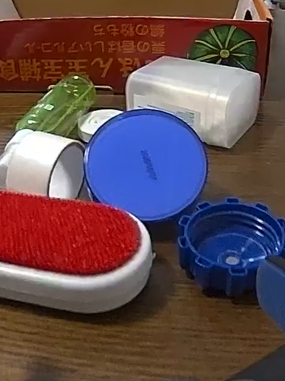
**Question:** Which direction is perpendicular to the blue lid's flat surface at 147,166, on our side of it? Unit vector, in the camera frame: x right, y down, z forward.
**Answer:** (0.06, -0.43, -0.90)

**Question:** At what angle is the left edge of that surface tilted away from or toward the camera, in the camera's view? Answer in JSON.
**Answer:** {"direction": "toward", "degrees": 5}

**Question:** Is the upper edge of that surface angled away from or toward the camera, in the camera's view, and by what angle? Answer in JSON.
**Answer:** {"direction": "away", "degrees": 29}

